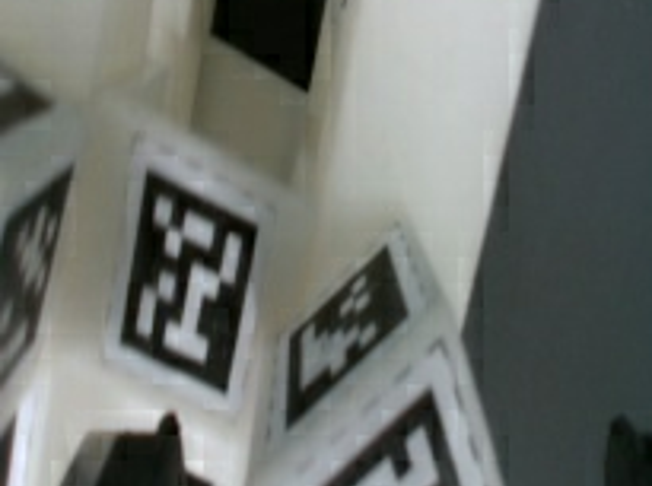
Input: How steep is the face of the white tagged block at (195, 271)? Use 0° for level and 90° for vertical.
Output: 4 degrees.
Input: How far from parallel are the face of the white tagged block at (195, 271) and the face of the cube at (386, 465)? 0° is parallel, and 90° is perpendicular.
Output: 3 degrees.
